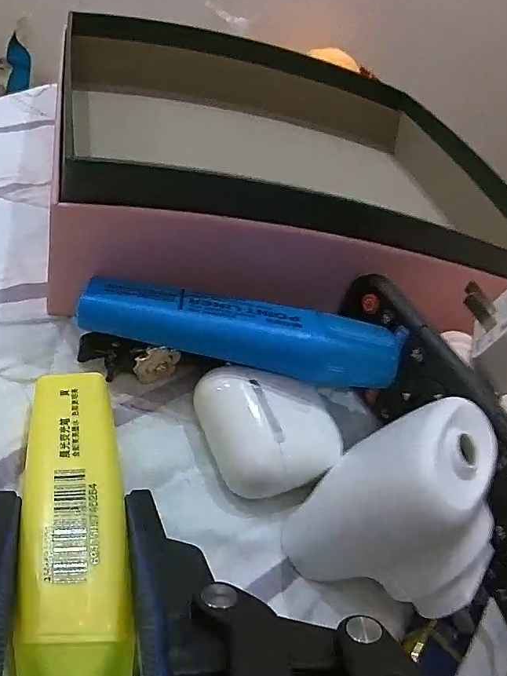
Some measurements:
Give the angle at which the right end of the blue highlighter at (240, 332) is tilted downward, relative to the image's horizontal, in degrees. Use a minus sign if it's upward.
12

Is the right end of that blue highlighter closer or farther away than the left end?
farther away

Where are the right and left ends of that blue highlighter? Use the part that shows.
(400, 371) and (76, 300)

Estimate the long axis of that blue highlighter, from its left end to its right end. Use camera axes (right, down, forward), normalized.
(0.96, 0.20, 0.20)

